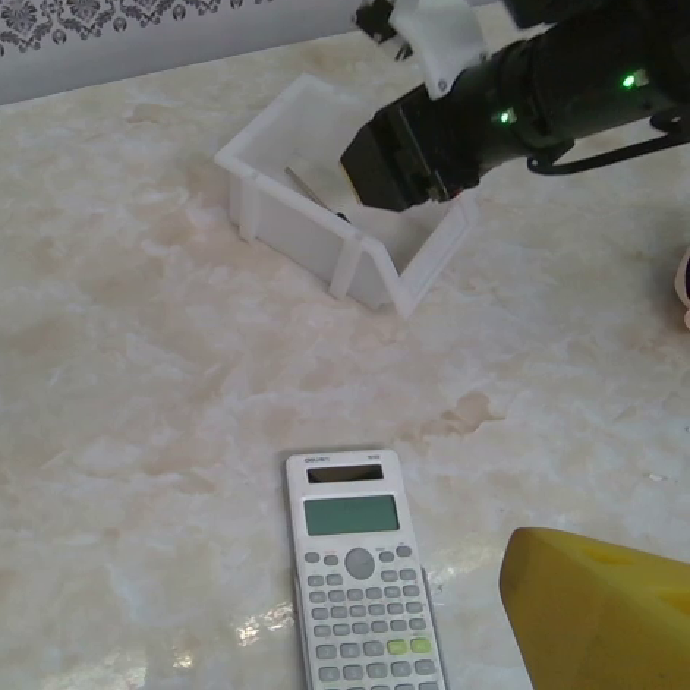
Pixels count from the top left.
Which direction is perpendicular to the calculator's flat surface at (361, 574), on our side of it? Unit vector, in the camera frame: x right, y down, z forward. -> x=0.19, y=-0.47, z=-0.86
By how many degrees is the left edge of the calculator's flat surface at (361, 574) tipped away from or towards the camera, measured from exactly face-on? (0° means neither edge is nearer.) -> 13 degrees towards
